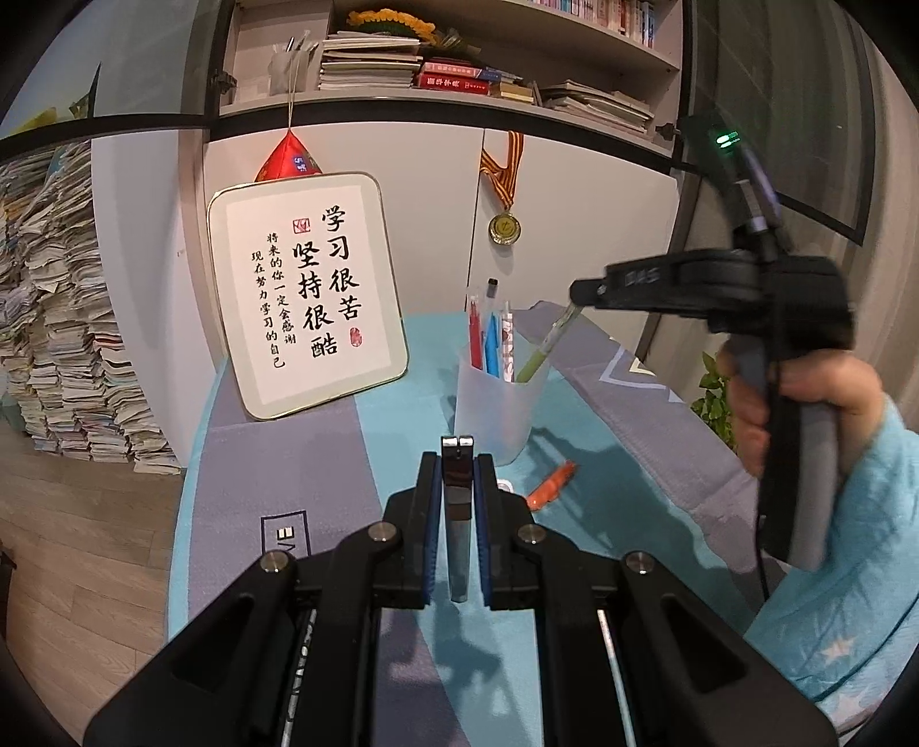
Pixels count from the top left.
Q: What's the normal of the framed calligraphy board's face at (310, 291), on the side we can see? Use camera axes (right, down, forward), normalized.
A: (0.56, 0.11, -0.82)
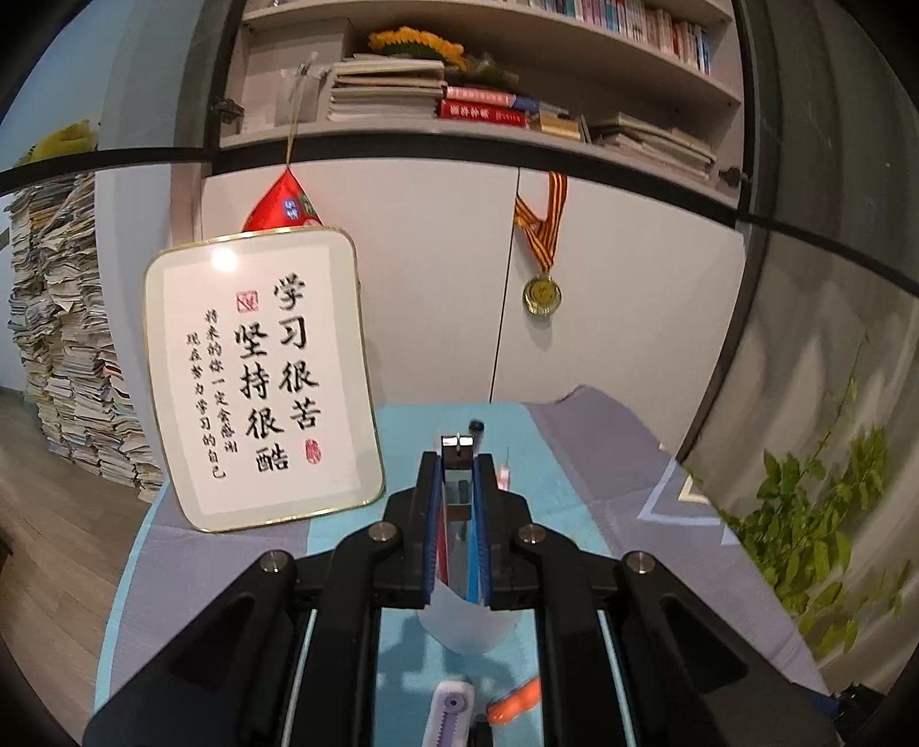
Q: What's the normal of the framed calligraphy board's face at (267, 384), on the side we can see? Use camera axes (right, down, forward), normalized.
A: (0.43, 0.04, -0.90)
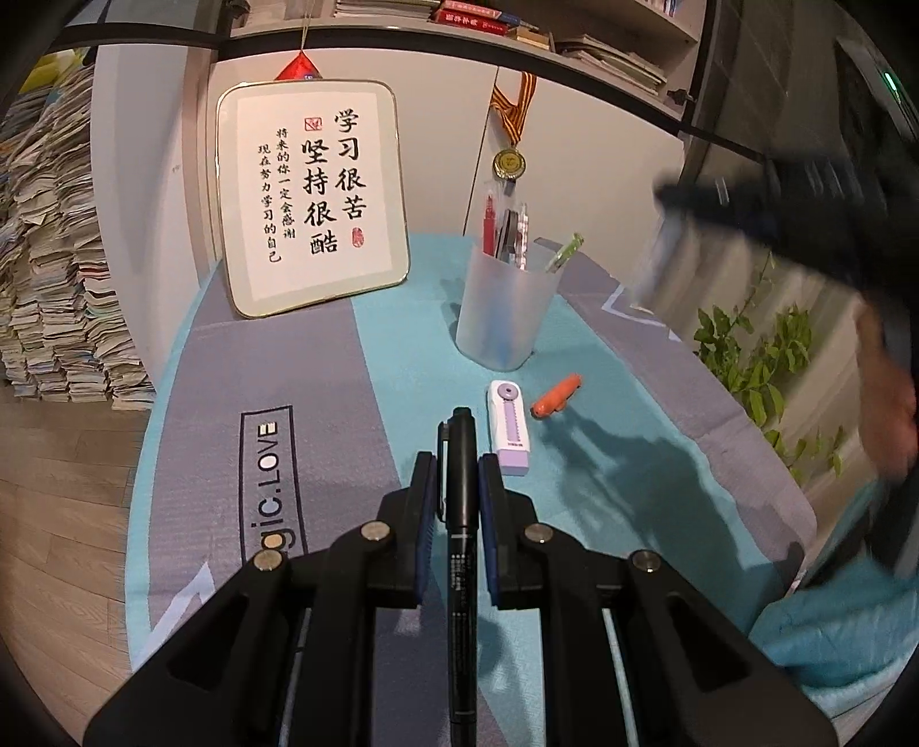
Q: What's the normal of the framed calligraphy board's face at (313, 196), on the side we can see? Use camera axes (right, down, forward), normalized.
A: (0.59, 0.25, -0.77)
